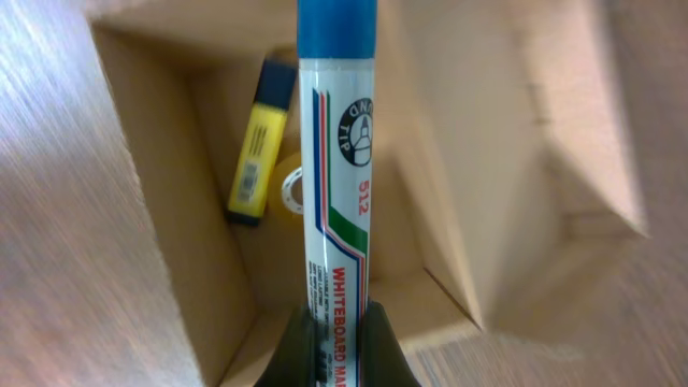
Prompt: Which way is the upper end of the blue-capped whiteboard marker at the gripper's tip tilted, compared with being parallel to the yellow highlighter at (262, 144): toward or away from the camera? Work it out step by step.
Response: Ends: upper (336, 0); lower (337, 385)
Axis, lower to upper (right, down, forward): (0.00, -0.95, -0.30)
Other ends: upper (282, 63); lower (242, 223)
Other axis, lower to upper: (0.26, -0.96, -0.07)
Result: Toward.

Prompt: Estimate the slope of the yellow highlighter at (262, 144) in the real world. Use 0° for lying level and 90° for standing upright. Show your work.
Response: Ends: lower (242, 223); upper (282, 63)
Axis, upper to lower (right, down, forward): (-0.26, 0.96, 0.07)
Up: (0.00, 0.07, -1.00)
Result: 0°.

